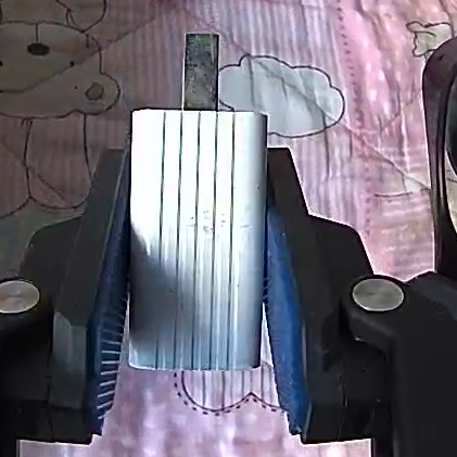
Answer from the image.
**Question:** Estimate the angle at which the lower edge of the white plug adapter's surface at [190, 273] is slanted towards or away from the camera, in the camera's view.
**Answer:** 16 degrees away from the camera

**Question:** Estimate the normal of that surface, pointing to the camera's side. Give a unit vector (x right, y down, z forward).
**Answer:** [0.04, 0.22, -0.98]

